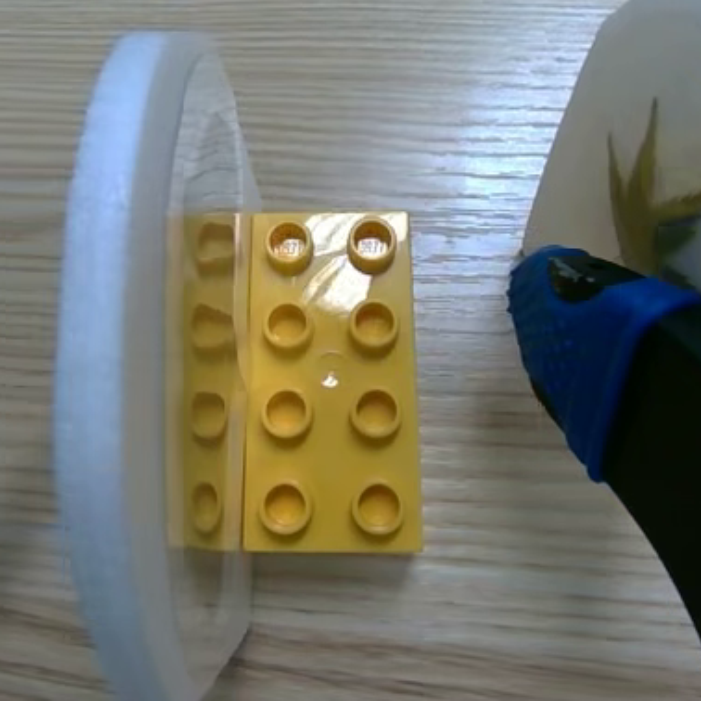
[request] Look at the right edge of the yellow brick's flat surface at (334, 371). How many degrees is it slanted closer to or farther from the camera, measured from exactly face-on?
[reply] 0 degrees
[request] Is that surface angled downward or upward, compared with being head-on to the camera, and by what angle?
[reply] up by 6 degrees
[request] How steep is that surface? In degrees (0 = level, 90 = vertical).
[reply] 6 degrees
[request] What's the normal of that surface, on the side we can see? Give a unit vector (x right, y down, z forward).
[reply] x=0.03, y=-0.13, z=-0.99
